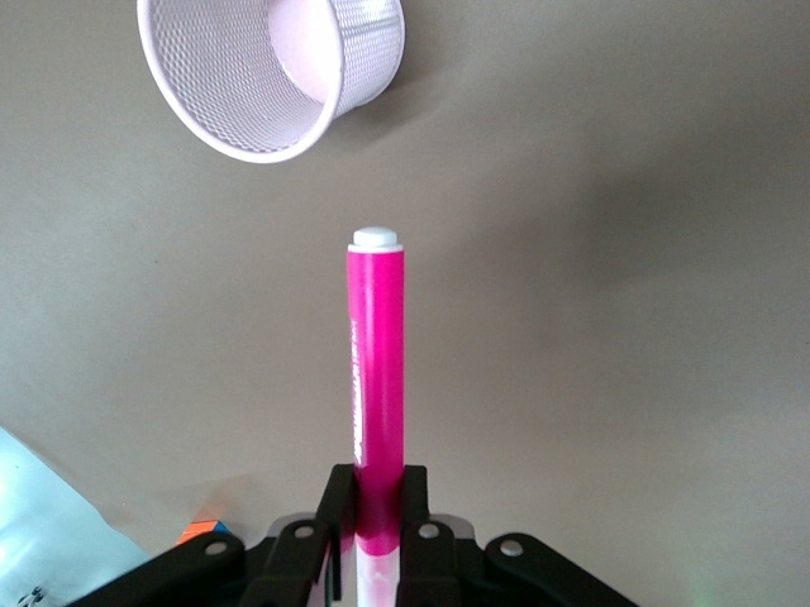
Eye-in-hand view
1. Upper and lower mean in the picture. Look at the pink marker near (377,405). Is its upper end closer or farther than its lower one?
Closer.
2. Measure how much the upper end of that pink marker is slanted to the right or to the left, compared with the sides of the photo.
1° left.
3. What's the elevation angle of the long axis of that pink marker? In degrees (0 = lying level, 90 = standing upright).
18°.
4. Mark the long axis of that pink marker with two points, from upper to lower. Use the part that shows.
(374,228) and (381,606)
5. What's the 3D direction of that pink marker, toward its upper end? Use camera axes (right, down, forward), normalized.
x=0.00, y=-0.97, z=-0.25
